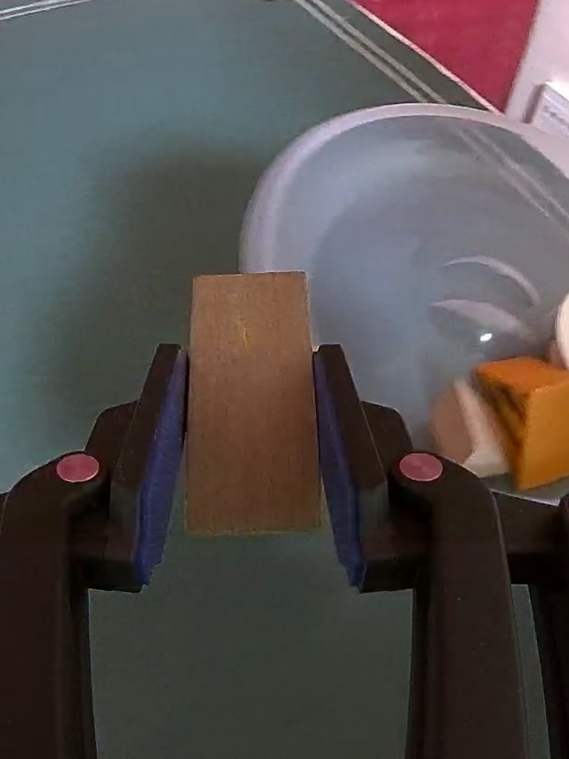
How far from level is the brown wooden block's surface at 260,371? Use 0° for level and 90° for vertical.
7 degrees
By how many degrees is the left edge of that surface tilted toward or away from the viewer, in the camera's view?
1 degree toward
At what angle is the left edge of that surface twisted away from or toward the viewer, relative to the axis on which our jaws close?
1 degree away
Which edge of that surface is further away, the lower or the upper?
Upper
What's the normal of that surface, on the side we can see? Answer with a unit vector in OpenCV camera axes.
[0.05, -0.37, -0.93]
